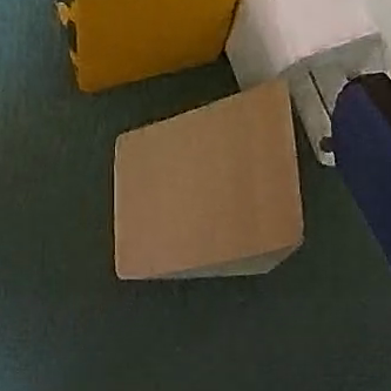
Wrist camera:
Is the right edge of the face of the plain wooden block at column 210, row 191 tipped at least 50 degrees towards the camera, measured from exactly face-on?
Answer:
No
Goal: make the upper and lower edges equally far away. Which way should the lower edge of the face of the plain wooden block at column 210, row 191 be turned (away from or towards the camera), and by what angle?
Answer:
Turn it away from the camera by 5 degrees
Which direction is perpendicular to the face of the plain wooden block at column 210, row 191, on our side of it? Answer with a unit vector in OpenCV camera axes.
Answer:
[-0.52, -0.07, -0.85]
